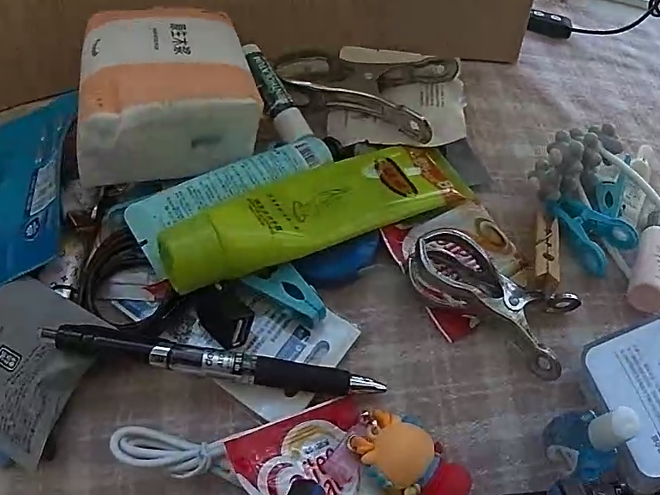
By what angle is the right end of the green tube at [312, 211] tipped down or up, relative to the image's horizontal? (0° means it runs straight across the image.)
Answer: up by 19 degrees
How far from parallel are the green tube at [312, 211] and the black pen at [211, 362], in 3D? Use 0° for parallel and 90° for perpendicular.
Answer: 43 degrees
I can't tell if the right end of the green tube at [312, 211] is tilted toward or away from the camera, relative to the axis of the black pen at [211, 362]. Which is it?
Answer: away
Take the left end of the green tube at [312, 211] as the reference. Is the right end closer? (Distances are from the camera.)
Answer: nope
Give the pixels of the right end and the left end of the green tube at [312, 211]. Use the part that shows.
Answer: [464, 164] and [163, 270]
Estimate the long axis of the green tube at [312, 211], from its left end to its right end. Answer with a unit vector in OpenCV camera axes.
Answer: [0.78, -0.31, 0.54]
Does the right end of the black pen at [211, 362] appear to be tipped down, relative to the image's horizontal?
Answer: yep
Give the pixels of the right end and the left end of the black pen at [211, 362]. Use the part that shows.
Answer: [386, 392] and [40, 328]
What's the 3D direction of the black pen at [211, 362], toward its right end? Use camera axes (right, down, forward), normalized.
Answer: [0.97, 0.21, 0.08]
